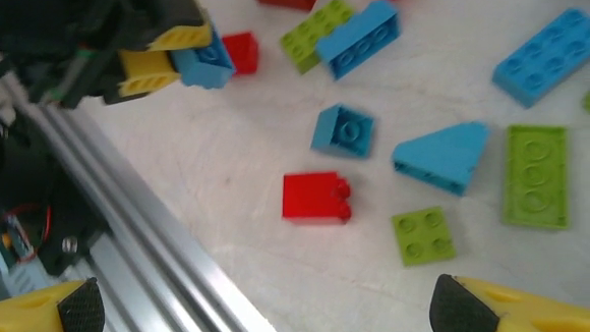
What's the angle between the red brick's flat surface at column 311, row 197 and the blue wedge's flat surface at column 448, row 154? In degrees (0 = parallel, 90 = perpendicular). 1°
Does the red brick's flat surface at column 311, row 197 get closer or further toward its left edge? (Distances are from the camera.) further
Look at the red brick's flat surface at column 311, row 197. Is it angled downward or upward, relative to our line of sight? upward
